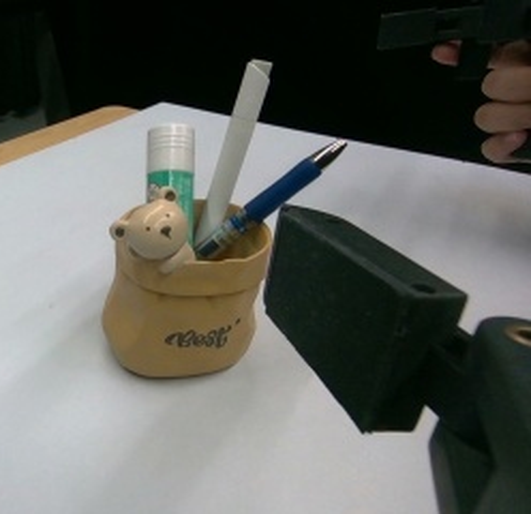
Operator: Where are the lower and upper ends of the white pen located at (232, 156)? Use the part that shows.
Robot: (204, 241) and (262, 61)
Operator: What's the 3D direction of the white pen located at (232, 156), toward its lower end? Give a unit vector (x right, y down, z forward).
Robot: (-0.32, 0.90, 0.29)
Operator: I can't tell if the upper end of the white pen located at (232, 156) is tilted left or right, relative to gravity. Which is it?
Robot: right
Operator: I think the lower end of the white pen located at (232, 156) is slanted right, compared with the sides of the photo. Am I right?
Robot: no
